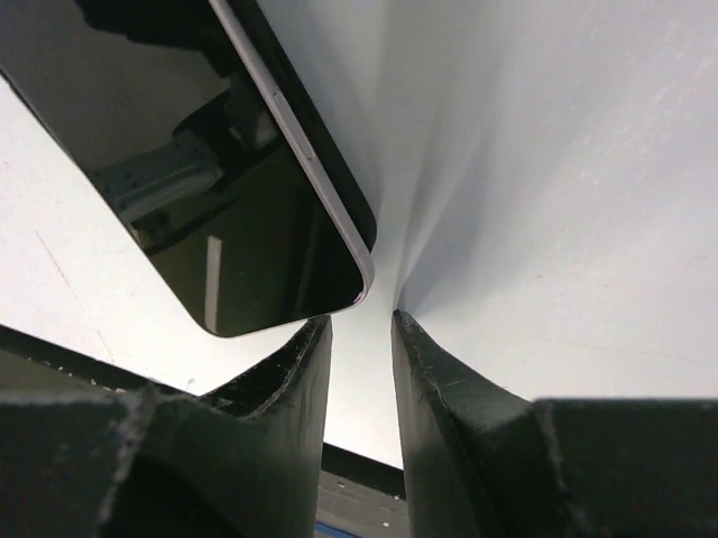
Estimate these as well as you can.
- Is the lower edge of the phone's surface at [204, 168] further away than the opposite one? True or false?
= true
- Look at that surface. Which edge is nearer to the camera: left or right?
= right
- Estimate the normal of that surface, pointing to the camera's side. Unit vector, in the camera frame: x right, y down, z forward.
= [-0.30, 0.55, -0.78]
